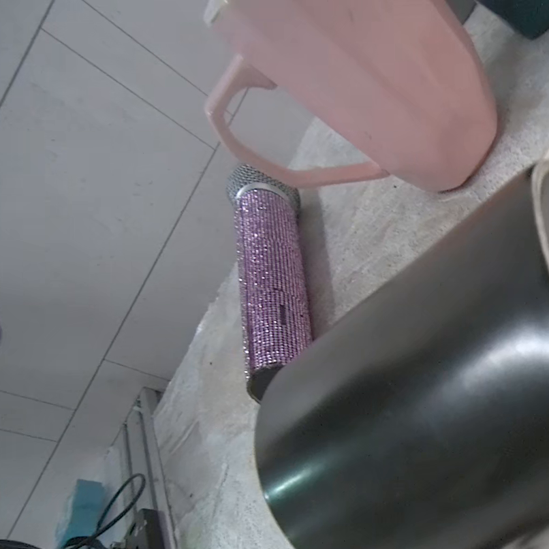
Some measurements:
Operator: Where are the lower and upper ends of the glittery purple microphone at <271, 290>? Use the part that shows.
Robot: <275, 399> and <266, 169>
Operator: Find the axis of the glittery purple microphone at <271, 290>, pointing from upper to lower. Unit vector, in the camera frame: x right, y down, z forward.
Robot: x=-0.03, y=0.58, z=-0.82
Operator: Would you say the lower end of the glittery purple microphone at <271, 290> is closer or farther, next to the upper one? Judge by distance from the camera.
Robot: Closer
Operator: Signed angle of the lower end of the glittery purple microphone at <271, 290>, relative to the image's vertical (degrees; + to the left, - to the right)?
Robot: -2
